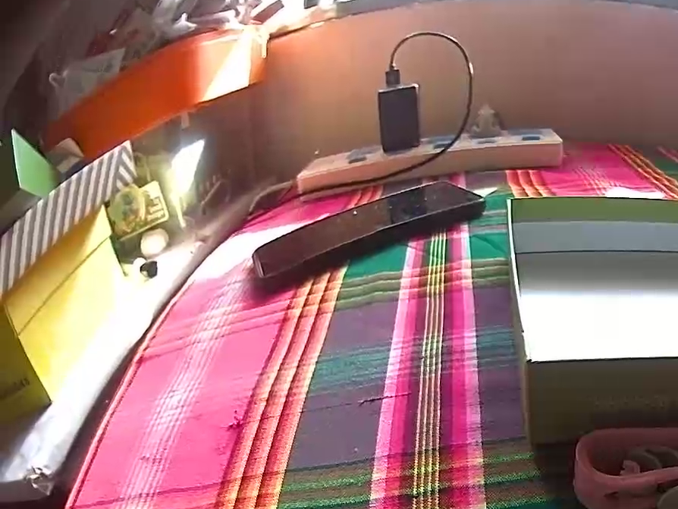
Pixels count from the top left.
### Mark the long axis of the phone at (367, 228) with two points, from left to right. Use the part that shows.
(255, 273) and (483, 194)

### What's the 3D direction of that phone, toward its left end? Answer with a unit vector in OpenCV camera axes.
[-0.94, 0.31, -0.15]

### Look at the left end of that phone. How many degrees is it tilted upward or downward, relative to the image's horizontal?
downward by 19°

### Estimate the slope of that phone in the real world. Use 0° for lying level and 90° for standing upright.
0°

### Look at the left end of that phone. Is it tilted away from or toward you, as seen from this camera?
toward me

